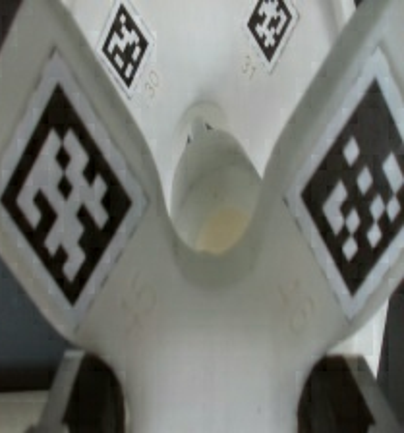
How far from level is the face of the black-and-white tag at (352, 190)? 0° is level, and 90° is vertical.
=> 3°.
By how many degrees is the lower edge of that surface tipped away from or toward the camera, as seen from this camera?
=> Away by 21°.
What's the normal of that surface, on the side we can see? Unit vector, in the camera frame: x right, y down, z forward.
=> (0.05, 0.37, -0.93)
